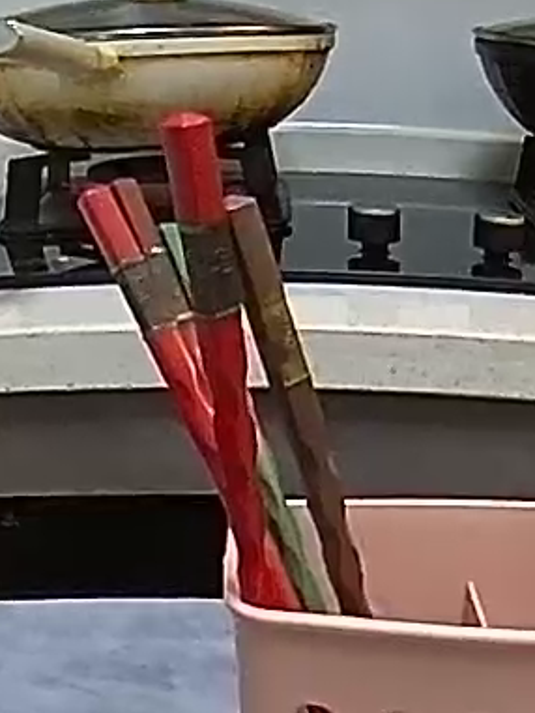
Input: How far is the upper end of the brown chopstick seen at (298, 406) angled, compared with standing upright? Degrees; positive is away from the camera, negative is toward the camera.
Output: -7
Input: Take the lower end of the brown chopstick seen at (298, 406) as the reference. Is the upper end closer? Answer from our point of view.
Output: Yep.
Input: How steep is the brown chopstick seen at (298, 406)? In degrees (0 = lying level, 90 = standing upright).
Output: 76 degrees.
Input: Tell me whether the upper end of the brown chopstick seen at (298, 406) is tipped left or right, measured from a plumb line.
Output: Left.
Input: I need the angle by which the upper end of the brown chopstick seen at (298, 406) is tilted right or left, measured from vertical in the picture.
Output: Left by 16 degrees.
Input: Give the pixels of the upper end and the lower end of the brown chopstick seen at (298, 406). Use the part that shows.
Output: (236, 197) and (354, 619)
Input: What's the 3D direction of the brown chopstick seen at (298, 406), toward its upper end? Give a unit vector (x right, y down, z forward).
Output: x=-0.24, y=-0.88, z=-0.42
